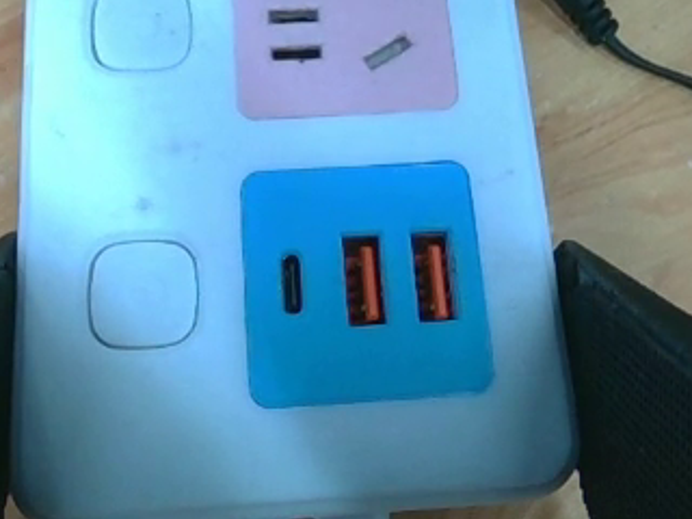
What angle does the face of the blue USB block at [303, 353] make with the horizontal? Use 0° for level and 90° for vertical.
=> 0°
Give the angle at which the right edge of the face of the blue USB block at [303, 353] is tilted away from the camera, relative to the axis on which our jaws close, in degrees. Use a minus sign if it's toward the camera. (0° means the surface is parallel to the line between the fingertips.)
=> 2
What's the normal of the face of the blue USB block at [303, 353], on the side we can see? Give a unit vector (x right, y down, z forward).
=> x=0.07, y=-0.22, z=-0.97
